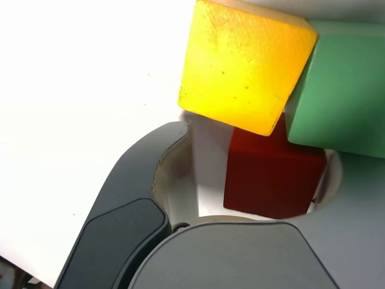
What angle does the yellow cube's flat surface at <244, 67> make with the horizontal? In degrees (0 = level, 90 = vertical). 1 deg
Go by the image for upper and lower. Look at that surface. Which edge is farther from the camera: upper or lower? lower
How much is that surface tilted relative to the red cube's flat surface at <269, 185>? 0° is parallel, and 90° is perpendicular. 1 deg
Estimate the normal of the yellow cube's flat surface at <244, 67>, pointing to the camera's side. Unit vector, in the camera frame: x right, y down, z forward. x=-0.26, y=0.53, z=-0.81
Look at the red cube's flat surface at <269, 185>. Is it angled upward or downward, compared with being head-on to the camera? down
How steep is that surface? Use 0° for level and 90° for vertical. 2 deg
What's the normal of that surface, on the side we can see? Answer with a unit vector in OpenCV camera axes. x=-0.27, y=0.51, z=-0.82
